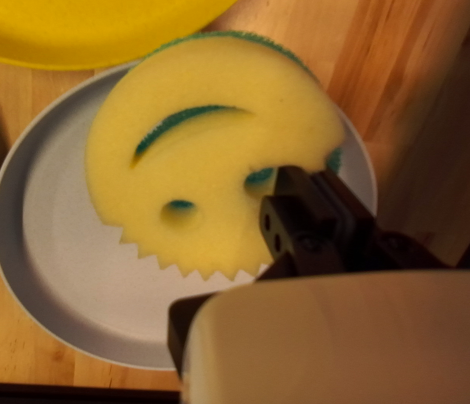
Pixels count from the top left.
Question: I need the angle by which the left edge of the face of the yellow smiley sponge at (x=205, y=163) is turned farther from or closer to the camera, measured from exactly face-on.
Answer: Closer by 6 deg

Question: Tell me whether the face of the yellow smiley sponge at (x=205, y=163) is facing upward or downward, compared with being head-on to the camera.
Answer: Down

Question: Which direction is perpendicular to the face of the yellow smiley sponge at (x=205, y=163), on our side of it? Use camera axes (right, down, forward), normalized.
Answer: (0.15, 0.51, -0.85)

